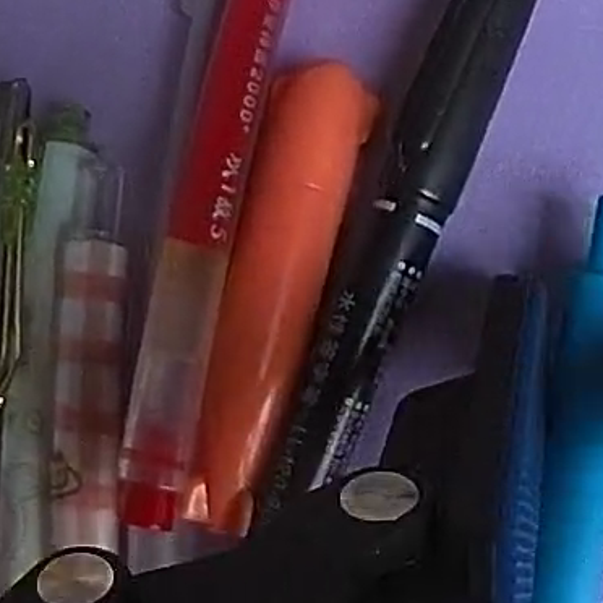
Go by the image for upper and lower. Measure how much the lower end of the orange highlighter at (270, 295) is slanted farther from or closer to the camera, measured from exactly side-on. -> closer to the camera by 7 degrees
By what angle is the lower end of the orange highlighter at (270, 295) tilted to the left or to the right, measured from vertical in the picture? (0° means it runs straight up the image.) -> to the left by 14 degrees
